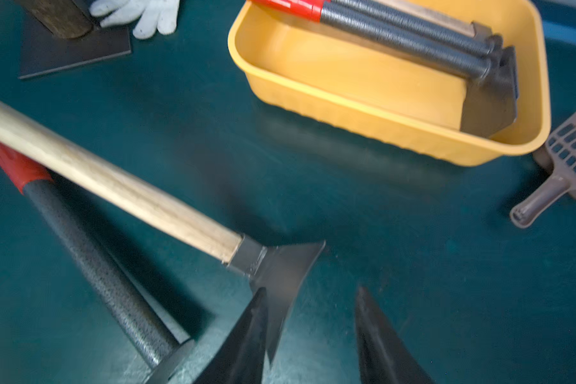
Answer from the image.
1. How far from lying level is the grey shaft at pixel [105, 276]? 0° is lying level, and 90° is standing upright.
3°.
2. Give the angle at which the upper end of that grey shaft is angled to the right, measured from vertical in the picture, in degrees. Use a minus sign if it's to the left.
-37
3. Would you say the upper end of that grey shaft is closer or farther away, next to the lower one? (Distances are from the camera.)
Farther away.
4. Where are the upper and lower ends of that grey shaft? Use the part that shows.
[33, 181] and [167, 358]
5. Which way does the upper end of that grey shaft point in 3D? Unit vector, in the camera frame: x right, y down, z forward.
x=-0.75, y=-0.60, z=0.28
